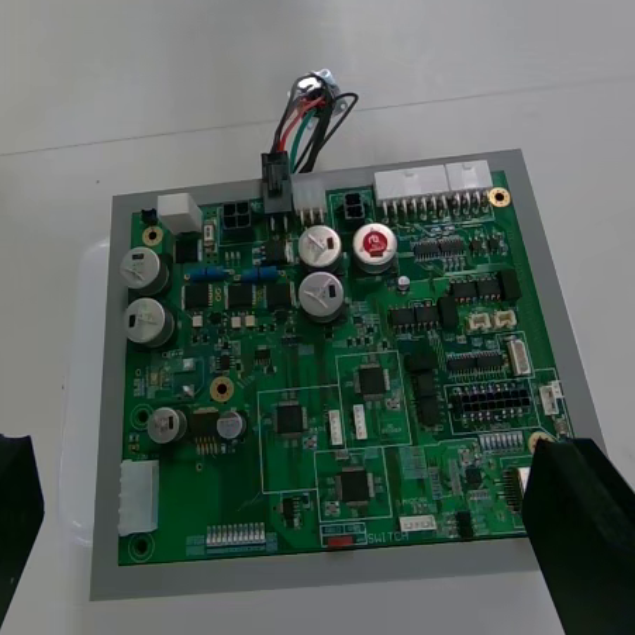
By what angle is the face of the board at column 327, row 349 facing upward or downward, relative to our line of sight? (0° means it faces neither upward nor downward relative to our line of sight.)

up by 7°

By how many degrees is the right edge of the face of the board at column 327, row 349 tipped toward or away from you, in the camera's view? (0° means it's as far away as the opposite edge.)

toward by 3°

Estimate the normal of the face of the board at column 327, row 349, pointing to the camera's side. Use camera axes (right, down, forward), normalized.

(-0.06, -0.18, -0.98)

